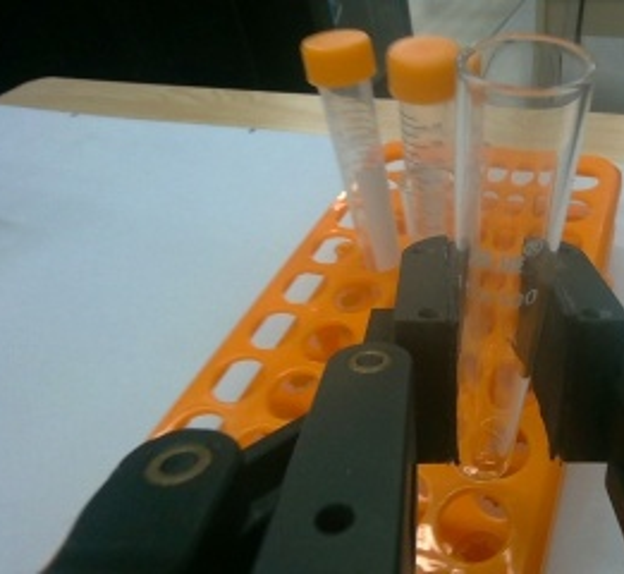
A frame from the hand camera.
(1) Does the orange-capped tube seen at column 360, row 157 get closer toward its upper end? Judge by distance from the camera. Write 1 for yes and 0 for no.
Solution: 1
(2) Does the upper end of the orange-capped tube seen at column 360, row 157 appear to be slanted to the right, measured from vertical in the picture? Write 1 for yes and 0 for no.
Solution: 0
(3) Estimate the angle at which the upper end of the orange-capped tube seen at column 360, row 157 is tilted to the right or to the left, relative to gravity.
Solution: To the right by 2°.
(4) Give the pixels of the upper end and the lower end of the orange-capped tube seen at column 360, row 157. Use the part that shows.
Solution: column 331, row 30 and column 385, row 270
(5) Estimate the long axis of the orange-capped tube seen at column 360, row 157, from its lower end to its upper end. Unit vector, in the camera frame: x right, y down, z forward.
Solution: x=-0.26, y=-0.76, z=-0.60
